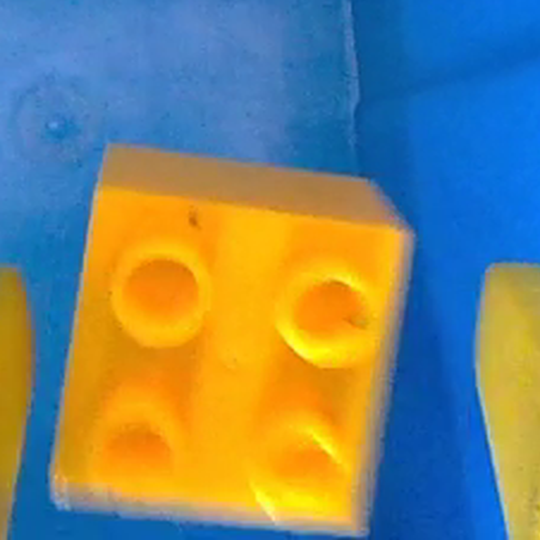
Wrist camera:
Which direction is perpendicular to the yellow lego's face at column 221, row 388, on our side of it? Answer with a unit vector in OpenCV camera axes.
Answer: [0.11, 0.35, -0.93]
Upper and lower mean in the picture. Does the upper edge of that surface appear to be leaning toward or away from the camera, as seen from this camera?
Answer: Toward the camera
